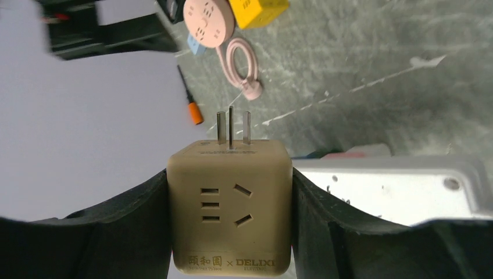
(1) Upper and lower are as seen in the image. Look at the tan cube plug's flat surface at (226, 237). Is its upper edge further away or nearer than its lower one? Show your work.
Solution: Normal (right, down, forward): x=-0.06, y=0.11, z=-0.99
Result: nearer
